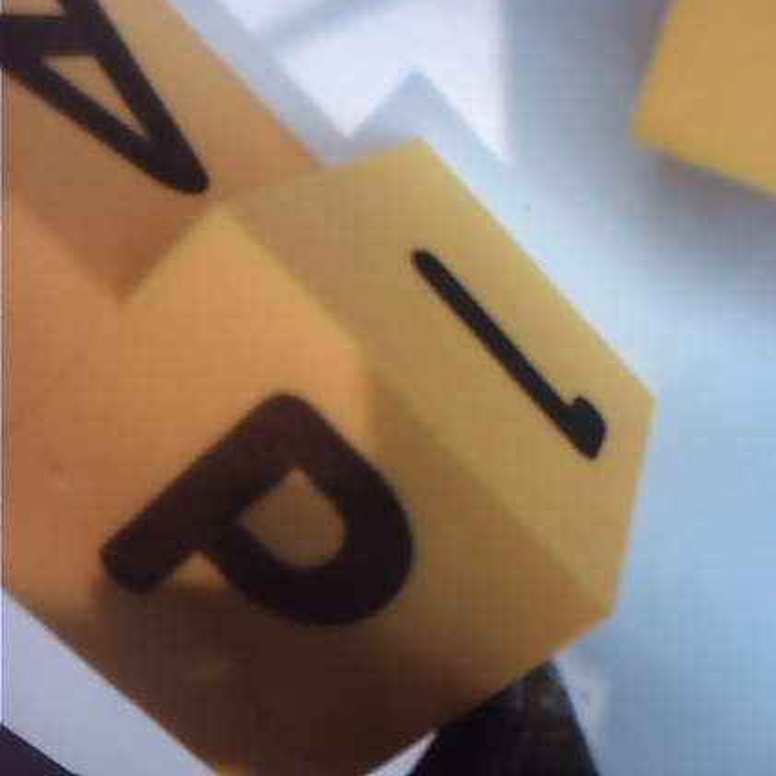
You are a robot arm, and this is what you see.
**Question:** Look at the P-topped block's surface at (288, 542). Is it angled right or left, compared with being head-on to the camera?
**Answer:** left

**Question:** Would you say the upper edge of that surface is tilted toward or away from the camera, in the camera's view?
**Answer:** toward the camera

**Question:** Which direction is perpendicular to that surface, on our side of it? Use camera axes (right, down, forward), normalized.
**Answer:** (-0.32, 0.36, -0.88)

